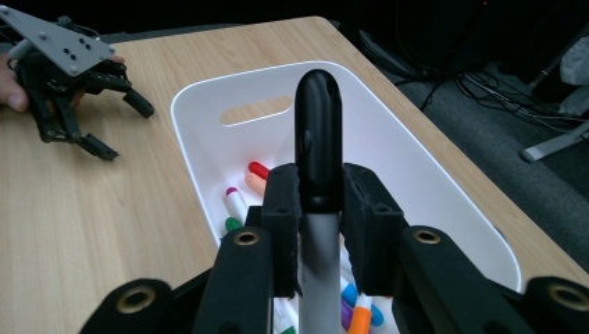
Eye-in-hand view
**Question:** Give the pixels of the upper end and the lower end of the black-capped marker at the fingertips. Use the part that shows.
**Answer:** (317, 69) and (320, 213)

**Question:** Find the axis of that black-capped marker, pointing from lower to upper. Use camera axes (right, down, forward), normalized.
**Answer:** (-0.02, -1.00, 0.00)

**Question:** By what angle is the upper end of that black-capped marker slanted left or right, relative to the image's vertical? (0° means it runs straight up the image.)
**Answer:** Left by 1 degree

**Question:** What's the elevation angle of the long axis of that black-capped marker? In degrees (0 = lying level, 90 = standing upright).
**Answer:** 35 degrees

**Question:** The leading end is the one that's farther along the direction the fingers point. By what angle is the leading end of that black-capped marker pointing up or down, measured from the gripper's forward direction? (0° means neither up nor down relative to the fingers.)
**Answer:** Up by 72 degrees

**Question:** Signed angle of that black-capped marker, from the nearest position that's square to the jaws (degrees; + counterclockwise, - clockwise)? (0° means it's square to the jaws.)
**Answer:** 2

